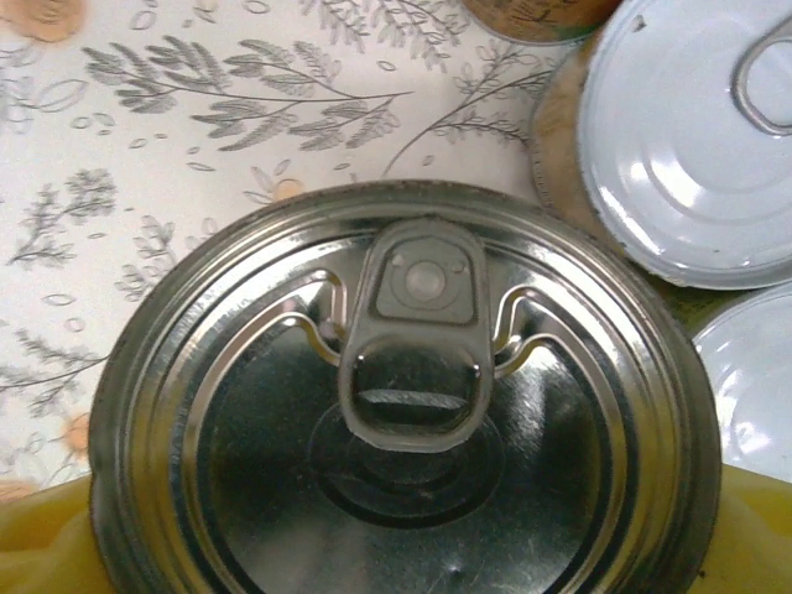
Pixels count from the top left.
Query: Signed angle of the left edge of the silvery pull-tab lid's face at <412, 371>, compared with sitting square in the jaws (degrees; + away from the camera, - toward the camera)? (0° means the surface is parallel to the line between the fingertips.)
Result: 0
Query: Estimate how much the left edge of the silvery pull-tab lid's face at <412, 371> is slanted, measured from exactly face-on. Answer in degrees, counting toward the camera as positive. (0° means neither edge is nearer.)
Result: 0
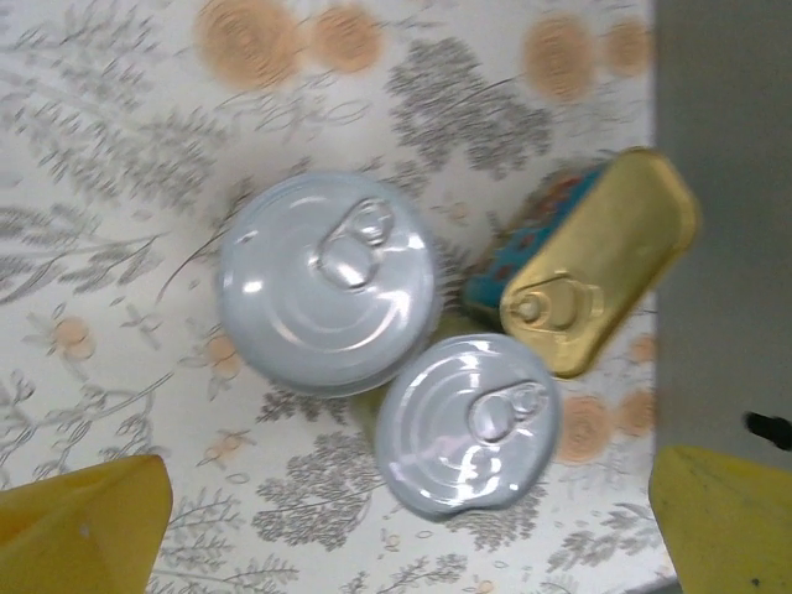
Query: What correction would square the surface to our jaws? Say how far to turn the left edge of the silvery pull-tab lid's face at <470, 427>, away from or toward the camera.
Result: Turn it 20 degrees away from the camera
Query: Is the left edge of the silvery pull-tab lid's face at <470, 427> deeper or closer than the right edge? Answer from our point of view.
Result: Closer
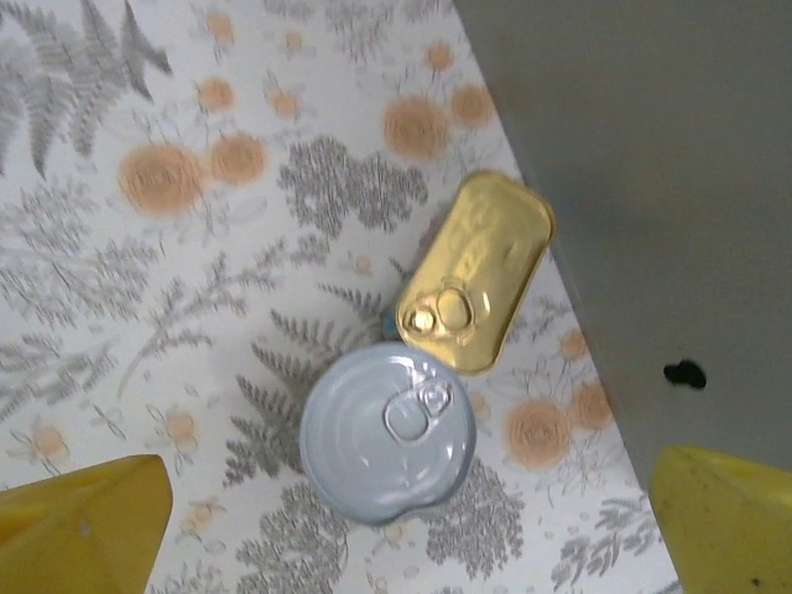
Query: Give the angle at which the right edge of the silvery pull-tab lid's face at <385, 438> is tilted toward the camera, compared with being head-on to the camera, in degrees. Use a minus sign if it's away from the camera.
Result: -14
